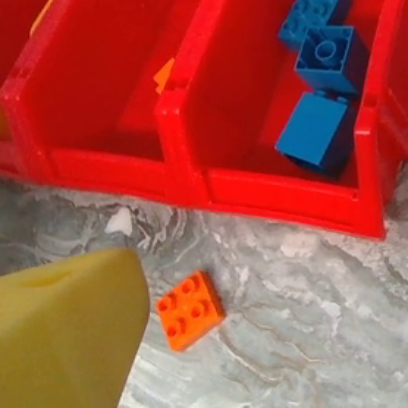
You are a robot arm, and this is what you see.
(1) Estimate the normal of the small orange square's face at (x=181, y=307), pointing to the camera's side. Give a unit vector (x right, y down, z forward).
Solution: [-0.54, -0.24, -0.81]
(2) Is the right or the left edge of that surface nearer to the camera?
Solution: Right.
